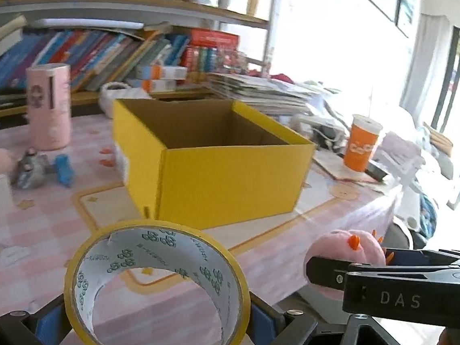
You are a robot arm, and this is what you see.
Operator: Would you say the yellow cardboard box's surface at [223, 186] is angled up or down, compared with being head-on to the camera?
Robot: Down
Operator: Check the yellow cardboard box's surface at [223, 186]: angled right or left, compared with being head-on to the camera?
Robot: Right
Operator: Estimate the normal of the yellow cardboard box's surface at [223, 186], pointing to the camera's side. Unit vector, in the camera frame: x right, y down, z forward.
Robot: [0.53, 0.47, -0.71]
